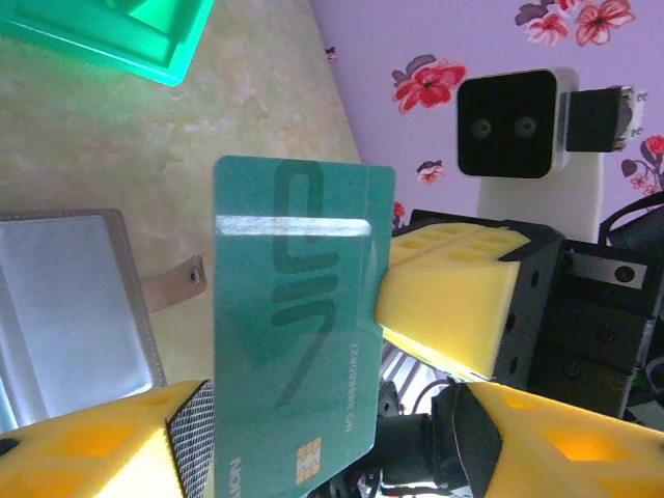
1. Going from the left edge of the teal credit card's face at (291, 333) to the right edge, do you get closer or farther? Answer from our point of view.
Farther
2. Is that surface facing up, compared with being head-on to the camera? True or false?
False
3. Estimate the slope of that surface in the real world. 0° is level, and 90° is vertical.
33°
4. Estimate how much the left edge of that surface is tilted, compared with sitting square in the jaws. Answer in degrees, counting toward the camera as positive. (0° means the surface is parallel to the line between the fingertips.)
44
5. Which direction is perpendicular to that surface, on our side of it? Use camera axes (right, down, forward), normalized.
(0.69, 0.17, -0.71)
